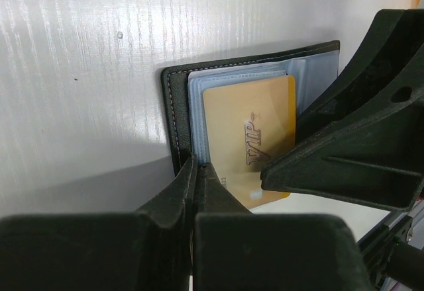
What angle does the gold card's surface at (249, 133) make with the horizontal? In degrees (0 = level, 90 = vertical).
20 degrees

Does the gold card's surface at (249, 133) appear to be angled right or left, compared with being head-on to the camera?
Right

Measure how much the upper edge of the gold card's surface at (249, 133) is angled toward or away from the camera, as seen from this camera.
Toward by 14 degrees

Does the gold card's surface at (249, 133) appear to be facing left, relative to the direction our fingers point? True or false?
False

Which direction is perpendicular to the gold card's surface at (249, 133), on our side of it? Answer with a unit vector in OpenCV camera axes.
x=0.28, y=0.27, z=-0.92

